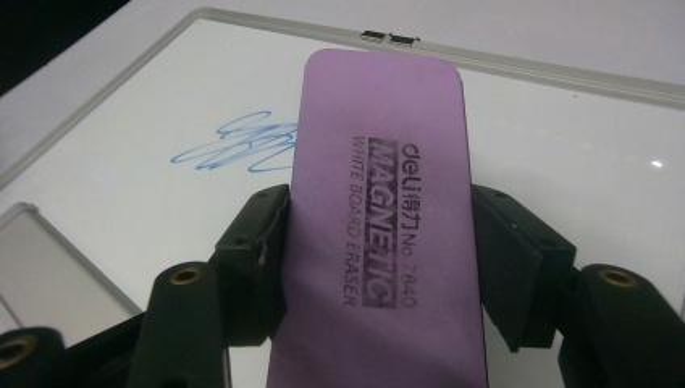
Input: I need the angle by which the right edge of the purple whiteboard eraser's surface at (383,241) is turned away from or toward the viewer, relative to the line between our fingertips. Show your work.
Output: Normal (right, down, forward): (0.00, -0.35, -0.94)
Line between the fingertips: (1.00, 0.01, 0.01)
Result: toward by 1°
